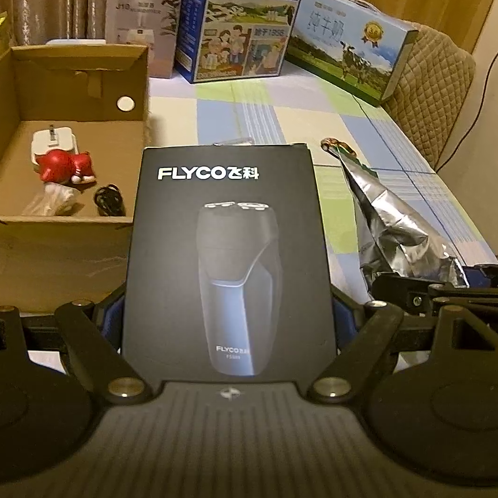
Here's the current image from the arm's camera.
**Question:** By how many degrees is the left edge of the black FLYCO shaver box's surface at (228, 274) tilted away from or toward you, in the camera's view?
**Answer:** toward me by 1°

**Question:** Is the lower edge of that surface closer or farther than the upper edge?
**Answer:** closer

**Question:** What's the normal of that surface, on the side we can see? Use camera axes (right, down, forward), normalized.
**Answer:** (0.06, -0.38, -0.92)

